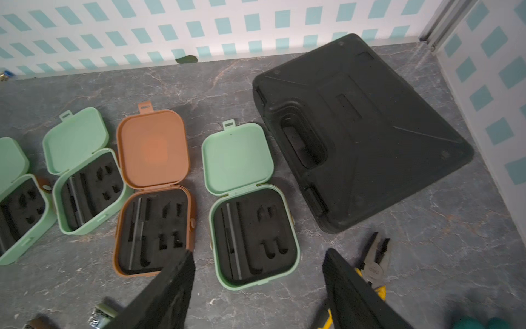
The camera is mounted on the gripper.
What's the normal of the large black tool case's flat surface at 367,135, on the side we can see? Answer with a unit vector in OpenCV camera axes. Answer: x=-0.08, y=-0.38, z=-0.92
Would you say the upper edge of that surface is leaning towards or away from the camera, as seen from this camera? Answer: away from the camera
